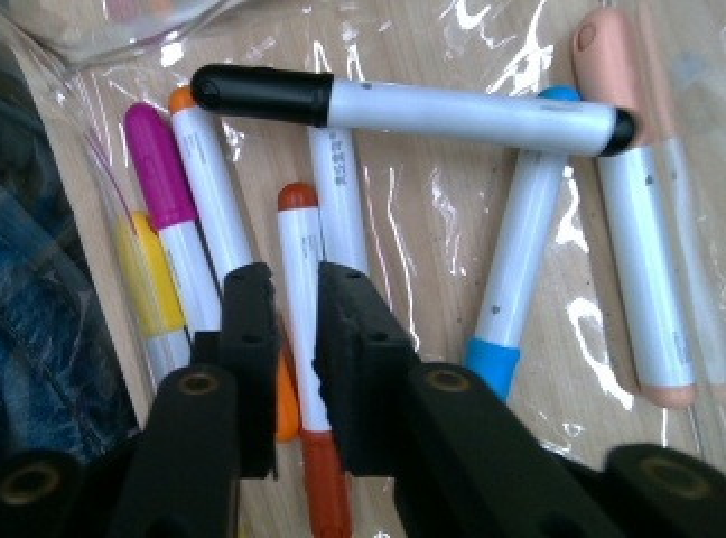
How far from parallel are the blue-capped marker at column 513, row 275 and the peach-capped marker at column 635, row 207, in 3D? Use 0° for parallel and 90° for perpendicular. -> 26 deg
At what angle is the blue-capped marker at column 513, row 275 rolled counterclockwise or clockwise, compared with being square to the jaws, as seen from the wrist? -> 14 deg CW
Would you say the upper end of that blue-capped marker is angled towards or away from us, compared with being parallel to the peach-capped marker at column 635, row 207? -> away
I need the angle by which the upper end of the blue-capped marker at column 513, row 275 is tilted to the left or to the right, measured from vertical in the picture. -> 15 deg right
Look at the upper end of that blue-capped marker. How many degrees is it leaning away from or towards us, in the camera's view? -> 3 deg away
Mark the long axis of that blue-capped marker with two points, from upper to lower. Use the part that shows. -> column 546, row 152 and column 481, row 393
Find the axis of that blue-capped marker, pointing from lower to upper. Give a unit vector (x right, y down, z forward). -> (0.24, -0.97, 0.00)
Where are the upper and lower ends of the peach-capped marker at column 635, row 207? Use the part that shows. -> column 602, row 7 and column 669, row 407
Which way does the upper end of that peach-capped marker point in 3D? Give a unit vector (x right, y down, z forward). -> (-0.20, -0.97, -0.11)
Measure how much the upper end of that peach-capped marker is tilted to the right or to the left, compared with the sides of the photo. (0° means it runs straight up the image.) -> 10 deg left
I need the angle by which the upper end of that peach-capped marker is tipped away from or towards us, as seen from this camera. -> 5 deg towards
